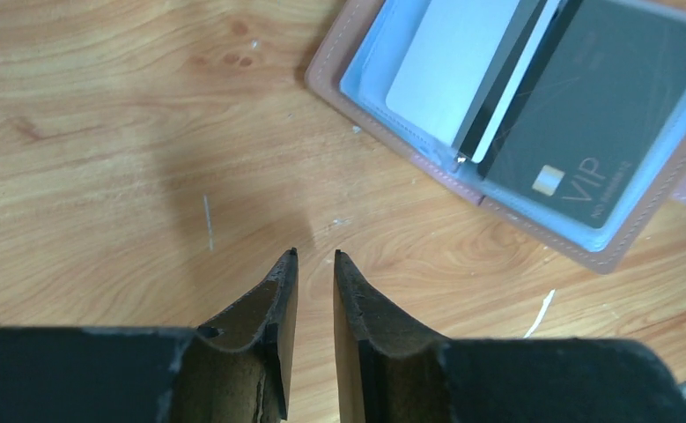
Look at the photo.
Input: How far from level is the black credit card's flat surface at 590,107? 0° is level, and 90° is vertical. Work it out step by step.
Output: Normal (right, down, forward): (-0.20, -0.03, -0.98)
Up: (0.35, 0.26, -0.90)
Result: 36°.
